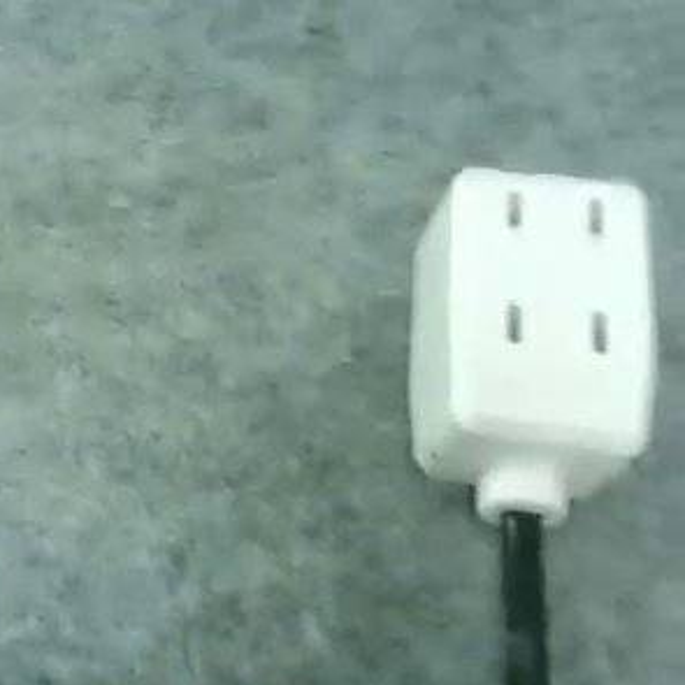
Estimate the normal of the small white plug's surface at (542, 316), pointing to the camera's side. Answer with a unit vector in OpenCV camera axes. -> x=0.18, y=-0.51, z=-0.84
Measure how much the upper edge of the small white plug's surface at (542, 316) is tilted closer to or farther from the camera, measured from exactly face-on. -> Farther by 33 deg.
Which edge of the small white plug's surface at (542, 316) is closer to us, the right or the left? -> Left.
